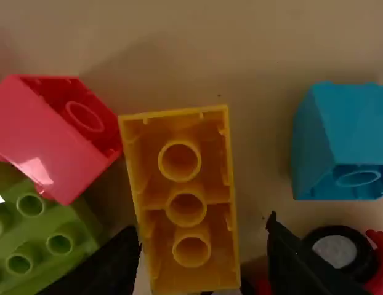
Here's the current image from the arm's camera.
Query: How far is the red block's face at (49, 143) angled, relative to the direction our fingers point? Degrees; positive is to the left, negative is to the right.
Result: -4
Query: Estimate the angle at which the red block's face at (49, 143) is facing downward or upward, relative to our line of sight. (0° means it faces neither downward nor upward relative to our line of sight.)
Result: down by 8 deg
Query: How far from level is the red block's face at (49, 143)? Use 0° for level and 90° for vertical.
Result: 7 deg
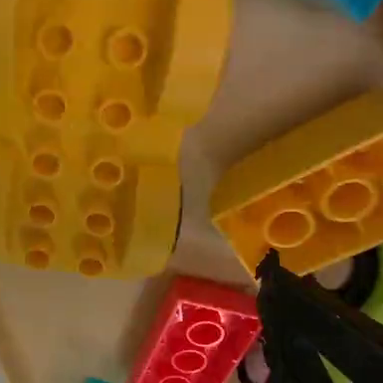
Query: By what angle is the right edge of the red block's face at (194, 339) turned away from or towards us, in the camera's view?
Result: away by 7 deg
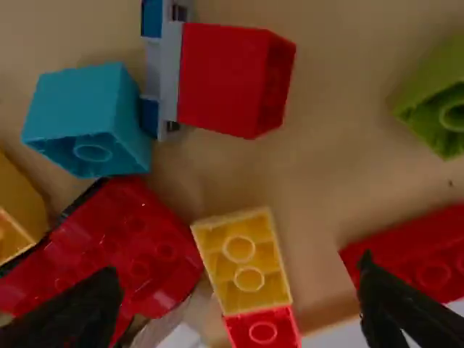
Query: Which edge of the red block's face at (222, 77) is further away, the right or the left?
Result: left
